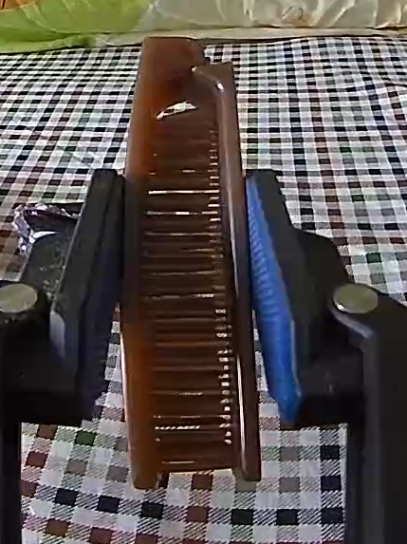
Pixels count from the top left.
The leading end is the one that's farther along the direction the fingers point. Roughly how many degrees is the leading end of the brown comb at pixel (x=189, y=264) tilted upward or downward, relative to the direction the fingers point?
Upward by 37 degrees

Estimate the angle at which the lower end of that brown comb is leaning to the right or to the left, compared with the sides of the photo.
To the right by 1 degree

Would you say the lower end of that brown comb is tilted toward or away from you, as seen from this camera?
Toward me

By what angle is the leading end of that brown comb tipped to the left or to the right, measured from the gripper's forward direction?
To the left by 1 degree

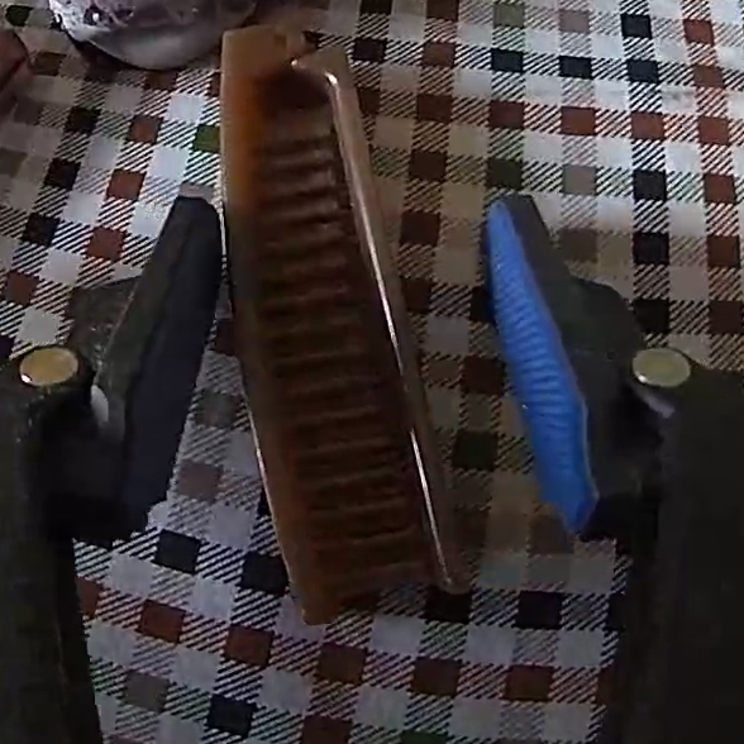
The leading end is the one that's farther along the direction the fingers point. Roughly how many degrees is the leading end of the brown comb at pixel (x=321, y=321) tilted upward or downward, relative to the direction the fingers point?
Upward by 36 degrees

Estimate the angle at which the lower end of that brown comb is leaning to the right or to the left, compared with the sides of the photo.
To the right by 11 degrees

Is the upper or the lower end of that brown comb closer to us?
The lower end

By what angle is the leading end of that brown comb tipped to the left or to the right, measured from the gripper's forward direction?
To the left by 13 degrees

